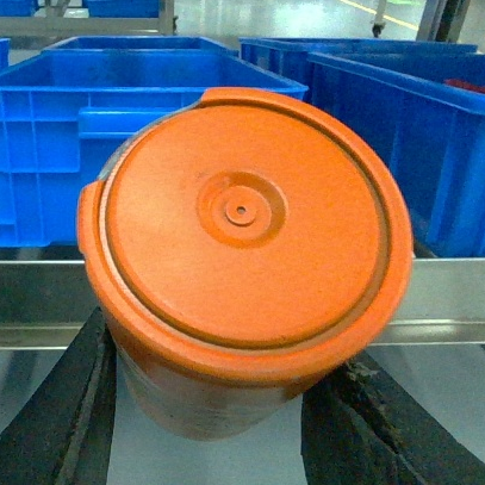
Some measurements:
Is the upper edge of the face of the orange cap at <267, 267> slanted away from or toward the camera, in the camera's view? away
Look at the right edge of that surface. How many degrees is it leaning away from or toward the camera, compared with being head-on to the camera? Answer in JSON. {"direction": "away", "degrees": 15}
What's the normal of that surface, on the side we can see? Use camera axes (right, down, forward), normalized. x=0.21, y=-0.28, z=-0.94
